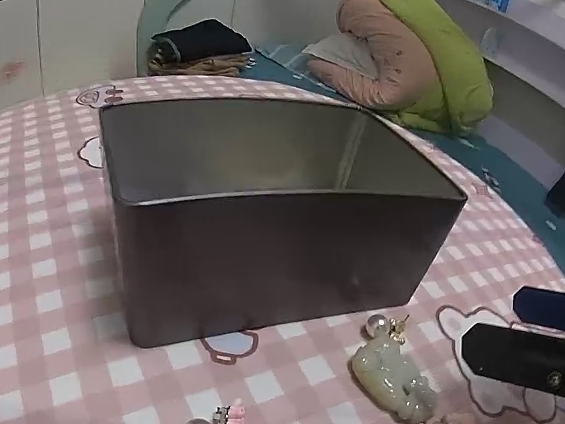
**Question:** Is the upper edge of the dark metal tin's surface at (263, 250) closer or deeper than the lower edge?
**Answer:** closer

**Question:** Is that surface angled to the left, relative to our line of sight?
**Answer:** no

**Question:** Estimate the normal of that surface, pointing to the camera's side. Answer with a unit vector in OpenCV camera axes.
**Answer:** [0.38, 0.57, -0.73]

